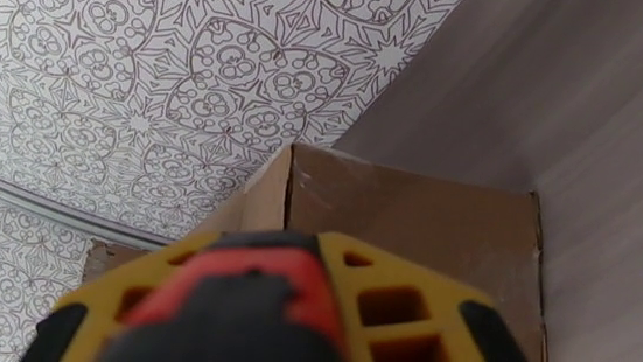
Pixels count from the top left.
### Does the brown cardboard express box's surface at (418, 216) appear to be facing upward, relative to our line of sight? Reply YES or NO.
YES

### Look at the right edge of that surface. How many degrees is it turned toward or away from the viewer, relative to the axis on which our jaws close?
21° away from the viewer

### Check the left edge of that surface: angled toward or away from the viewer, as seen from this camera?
toward the viewer

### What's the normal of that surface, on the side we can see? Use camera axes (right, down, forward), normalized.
(0.43, -0.27, -0.86)

